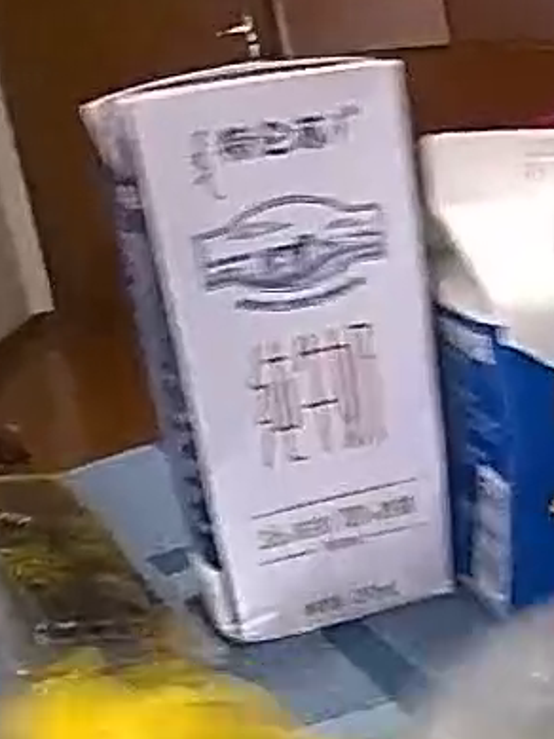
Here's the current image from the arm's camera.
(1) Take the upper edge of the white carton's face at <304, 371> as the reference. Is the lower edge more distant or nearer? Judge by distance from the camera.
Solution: More distant
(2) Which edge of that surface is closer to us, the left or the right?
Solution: Left
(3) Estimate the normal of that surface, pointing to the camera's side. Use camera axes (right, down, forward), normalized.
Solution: (0.31, 0.21, -0.93)
